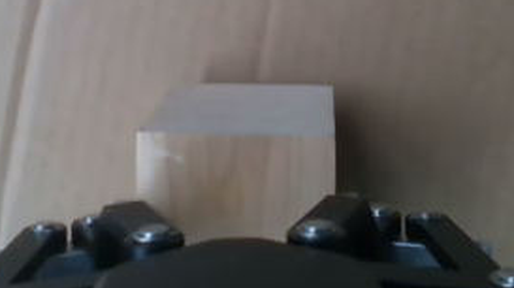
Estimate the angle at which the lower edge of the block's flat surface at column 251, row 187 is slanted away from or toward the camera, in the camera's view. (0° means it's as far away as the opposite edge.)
Away by 9 degrees.
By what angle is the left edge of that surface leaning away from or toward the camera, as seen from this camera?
Away by 9 degrees.
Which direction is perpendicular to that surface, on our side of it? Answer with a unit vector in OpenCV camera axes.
(-0.14, 0.12, -0.98)
